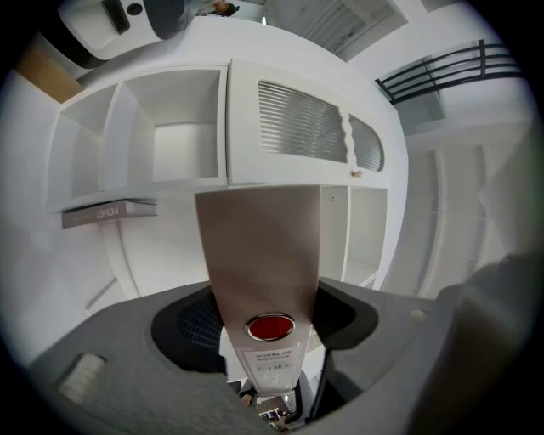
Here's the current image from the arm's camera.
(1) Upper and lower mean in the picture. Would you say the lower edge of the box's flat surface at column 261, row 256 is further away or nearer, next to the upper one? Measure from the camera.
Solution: Further away
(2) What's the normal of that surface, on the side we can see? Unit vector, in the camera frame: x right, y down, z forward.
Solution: [0.09, 0.13, -0.99]
